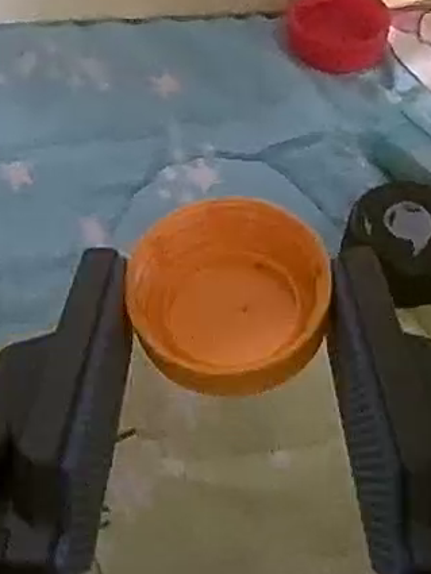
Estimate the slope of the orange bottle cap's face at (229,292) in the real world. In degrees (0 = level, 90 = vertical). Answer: 22 degrees
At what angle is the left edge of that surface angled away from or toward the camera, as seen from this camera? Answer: toward by 6 degrees
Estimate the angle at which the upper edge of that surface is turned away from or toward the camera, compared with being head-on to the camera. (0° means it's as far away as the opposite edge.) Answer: away by 13 degrees
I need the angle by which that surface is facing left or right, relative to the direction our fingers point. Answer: right by 7 degrees
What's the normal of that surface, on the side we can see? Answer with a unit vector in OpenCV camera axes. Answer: [0.08, -0.24, -0.97]
